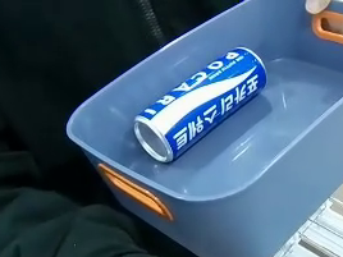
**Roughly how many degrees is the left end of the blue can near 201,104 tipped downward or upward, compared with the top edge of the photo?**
down by 39 deg

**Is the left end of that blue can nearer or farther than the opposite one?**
nearer

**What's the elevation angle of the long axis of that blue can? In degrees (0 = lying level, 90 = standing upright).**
0 deg

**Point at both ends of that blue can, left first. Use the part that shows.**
145,152 and 260,58

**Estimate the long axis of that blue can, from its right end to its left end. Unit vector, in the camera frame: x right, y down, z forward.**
[-0.70, 0.61, -0.37]

